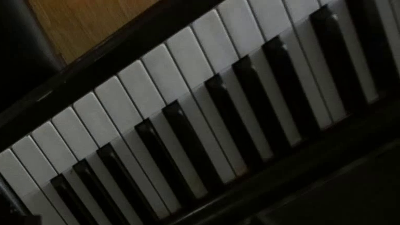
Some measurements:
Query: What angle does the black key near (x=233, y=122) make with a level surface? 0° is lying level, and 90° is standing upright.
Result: 1°.
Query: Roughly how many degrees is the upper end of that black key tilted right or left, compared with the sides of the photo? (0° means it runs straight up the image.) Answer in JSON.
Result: {"direction": "left", "degrees": 27}
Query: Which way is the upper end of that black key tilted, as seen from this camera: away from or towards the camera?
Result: Towards.
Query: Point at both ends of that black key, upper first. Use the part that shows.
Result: (x=210, y=77) and (x=257, y=169)
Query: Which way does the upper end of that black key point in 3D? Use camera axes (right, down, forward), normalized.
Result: x=-0.45, y=-0.83, z=-0.32
